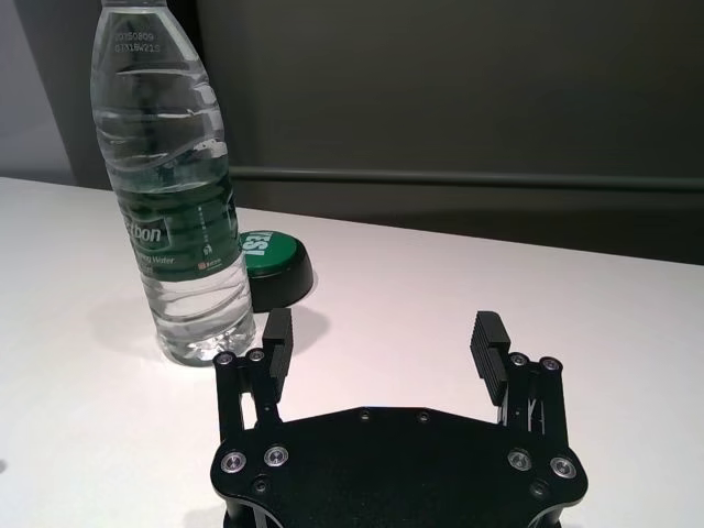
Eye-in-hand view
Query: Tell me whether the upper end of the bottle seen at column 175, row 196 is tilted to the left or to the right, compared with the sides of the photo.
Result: Left.
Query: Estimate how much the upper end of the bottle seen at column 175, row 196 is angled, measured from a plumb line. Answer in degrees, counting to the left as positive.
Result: -1
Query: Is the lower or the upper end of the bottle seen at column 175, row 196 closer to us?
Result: Upper.
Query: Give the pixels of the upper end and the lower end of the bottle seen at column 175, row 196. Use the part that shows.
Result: column 135, row 0 and column 210, row 363
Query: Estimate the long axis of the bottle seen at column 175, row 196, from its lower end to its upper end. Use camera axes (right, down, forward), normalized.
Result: [-0.01, -0.89, -0.46]
